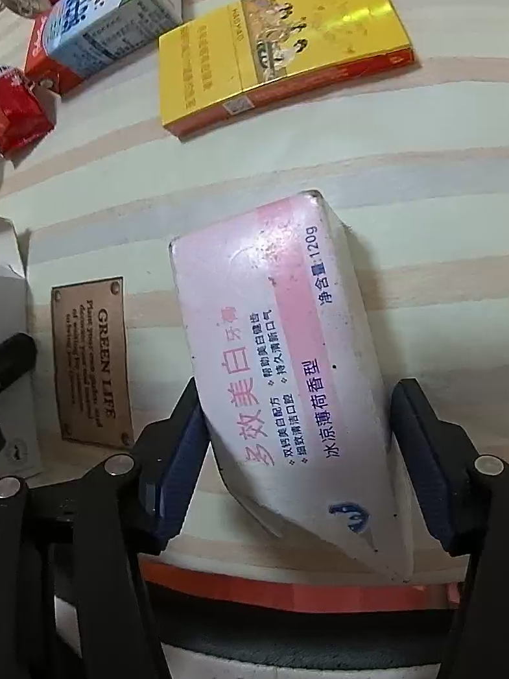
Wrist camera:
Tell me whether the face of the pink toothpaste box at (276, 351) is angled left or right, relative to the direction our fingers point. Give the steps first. Normal (right, down, forward): x=-0.35, y=0.02, z=-0.93
Fingers: x=0.10, y=-0.38, z=0.92
Result: Left.
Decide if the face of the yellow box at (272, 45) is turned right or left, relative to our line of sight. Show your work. Normal (right, down, forward): x=-0.37, y=0.06, z=-0.93
Result: Left.
